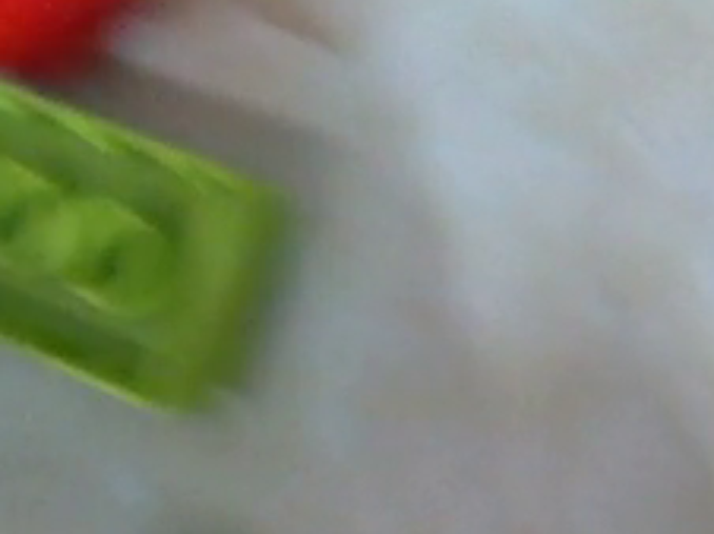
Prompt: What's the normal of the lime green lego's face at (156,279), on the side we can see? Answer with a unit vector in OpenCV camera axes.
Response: (-0.63, -0.23, -0.74)

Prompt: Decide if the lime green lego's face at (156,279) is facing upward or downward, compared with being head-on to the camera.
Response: up

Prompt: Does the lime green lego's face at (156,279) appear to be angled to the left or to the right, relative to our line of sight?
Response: left

